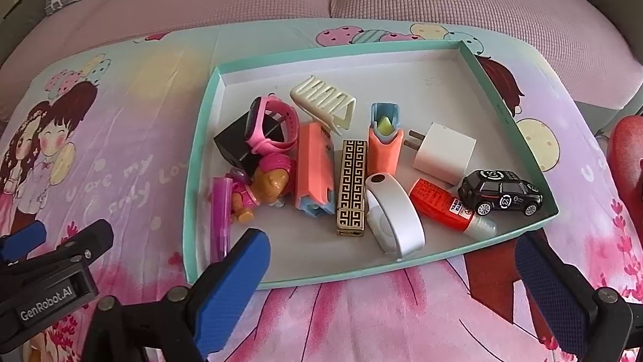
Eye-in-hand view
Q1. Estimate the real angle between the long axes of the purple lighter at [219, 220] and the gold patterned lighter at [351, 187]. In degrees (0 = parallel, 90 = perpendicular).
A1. 23 deg

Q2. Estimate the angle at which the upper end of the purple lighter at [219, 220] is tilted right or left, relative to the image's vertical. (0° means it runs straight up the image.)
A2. Right by 2 deg

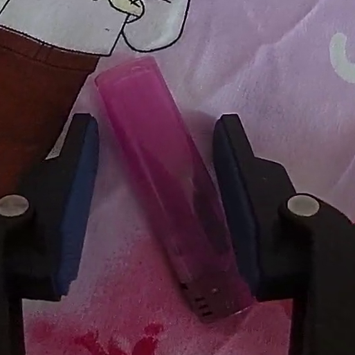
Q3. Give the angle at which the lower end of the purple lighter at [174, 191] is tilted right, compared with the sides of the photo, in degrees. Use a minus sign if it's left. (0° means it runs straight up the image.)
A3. 21

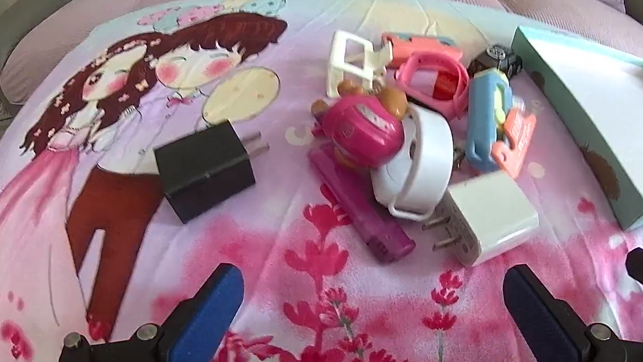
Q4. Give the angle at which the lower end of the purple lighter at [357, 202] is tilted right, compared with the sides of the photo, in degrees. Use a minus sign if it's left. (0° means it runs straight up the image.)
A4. 38

